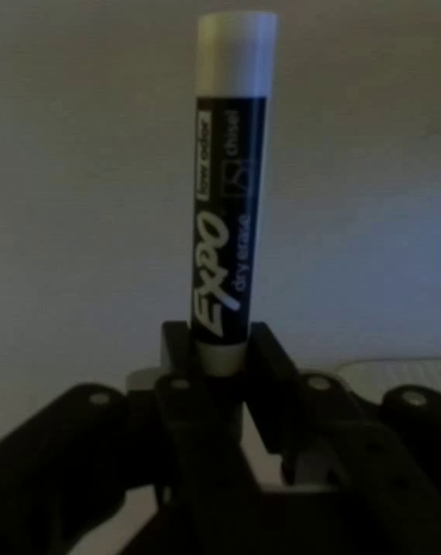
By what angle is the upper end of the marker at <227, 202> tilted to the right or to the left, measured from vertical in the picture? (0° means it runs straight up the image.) 4 deg right
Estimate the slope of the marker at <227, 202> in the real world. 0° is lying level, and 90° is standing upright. 11 deg
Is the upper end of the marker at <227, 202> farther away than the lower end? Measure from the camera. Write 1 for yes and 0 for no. 0
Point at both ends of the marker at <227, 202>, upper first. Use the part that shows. <239, 12> and <216, 376>
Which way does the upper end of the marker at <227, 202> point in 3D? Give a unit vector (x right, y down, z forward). [0.05, -0.92, -0.40]
